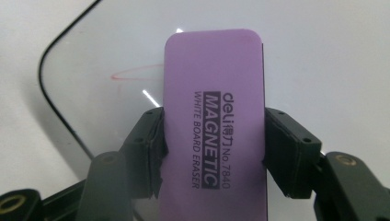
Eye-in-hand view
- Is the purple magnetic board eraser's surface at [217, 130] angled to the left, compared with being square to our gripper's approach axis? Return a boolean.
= True
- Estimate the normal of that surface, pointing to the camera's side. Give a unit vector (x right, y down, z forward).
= x=-0.14, y=-0.14, z=-0.98
